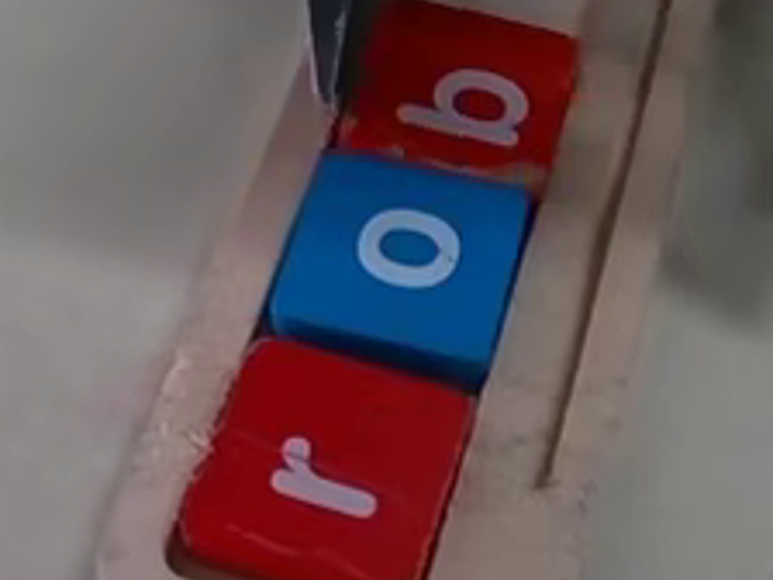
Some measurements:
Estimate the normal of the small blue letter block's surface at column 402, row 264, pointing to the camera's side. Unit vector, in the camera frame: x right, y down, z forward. (0.07, -0.57, -0.82)
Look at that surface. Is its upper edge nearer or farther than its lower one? farther
